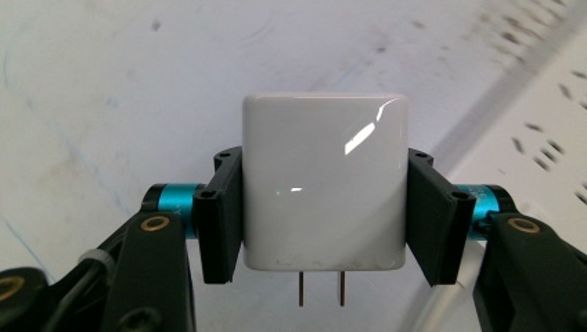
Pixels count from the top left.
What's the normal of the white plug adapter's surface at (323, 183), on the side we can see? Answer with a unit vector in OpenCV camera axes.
x=0.03, y=0.06, z=-1.00
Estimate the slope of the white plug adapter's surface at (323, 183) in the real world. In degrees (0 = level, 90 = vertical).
15 degrees
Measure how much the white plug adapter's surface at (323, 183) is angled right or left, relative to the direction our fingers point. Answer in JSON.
{"direction": "right", "degrees": 2}
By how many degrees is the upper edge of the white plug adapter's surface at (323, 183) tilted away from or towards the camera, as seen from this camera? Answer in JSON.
{"direction": "towards", "degrees": 7}
